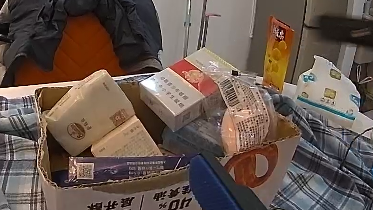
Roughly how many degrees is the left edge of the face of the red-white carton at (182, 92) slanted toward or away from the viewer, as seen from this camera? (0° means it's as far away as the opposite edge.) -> 6° away from the viewer
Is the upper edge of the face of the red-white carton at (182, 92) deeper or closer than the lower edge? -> deeper
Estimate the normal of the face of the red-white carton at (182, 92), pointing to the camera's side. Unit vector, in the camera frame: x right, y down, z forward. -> x=-0.06, y=-0.68, z=-0.73
